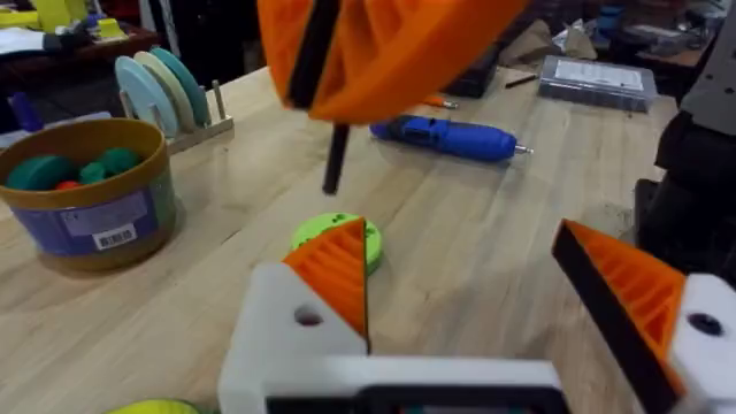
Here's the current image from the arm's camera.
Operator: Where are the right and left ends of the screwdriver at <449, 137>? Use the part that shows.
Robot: <533, 152> and <371, 123>
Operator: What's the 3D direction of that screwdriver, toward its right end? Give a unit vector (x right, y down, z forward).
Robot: x=0.91, y=0.23, z=-0.34
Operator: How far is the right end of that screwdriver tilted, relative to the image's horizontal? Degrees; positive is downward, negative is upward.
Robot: 10
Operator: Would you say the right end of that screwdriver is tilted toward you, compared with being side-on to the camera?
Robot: yes
